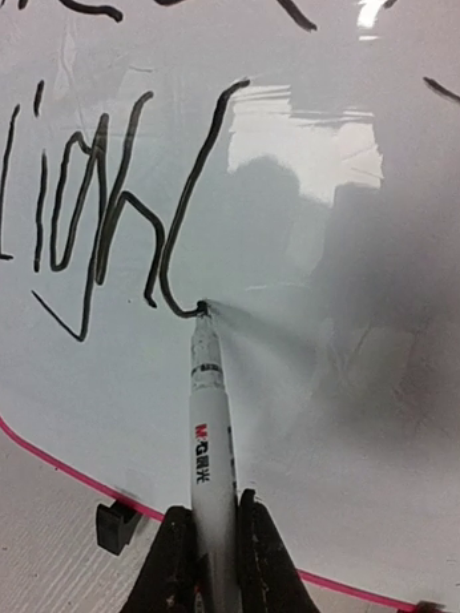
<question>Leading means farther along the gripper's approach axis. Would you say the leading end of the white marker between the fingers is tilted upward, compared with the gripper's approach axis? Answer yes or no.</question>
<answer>Yes.</answer>
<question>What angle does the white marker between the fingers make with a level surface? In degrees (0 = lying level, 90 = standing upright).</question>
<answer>19 degrees.</answer>
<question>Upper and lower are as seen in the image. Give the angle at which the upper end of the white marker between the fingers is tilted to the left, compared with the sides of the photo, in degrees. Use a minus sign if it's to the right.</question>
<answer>4</answer>
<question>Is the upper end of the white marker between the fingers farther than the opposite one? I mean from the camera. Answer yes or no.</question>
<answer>Yes.</answer>
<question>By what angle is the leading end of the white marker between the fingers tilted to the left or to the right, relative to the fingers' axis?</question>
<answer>3 degrees to the left.</answer>
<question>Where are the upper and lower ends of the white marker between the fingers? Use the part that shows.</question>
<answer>(204,314) and (222,612)</answer>
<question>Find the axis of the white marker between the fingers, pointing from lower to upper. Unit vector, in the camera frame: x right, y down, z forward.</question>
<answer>x=-0.08, y=-0.67, z=0.73</answer>
